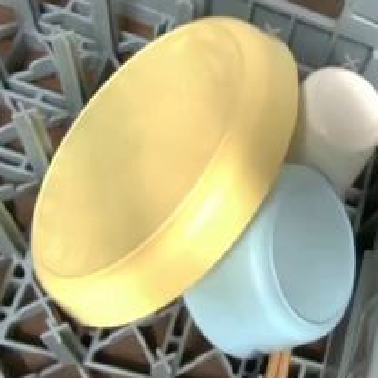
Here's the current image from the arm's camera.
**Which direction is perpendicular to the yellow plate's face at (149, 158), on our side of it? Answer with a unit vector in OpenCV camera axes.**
(-0.70, -0.50, -0.51)

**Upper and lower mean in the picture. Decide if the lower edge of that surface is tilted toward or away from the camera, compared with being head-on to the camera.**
toward

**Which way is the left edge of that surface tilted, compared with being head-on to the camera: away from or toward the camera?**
away

